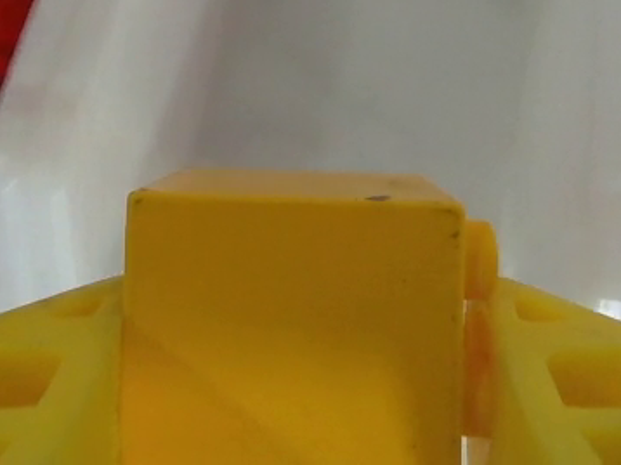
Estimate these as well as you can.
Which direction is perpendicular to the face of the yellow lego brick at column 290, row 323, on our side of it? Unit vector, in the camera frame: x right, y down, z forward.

(-0.04, 0.22, -0.97)

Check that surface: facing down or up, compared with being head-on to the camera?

Down

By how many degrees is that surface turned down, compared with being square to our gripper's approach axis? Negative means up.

-27

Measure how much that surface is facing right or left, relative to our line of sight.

4° left

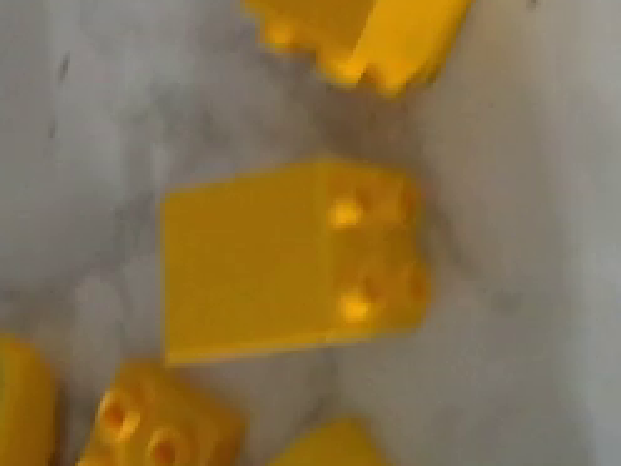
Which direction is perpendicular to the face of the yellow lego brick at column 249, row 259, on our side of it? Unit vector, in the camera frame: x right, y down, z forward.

(-0.57, -0.02, -0.82)

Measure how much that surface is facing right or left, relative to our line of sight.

38° left

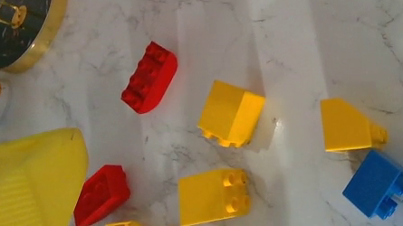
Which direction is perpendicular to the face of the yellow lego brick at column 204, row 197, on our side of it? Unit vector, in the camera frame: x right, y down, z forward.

(-0.60, -0.13, -0.79)

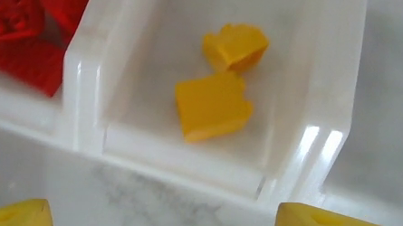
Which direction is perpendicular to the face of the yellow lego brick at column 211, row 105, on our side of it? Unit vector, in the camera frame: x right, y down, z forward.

(0.04, -0.26, -0.96)

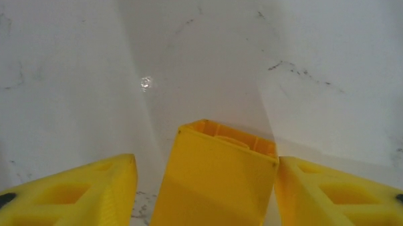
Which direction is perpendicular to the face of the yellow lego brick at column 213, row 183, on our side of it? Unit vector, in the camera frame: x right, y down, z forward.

(-0.26, 0.03, -0.97)

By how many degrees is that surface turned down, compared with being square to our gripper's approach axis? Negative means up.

-32

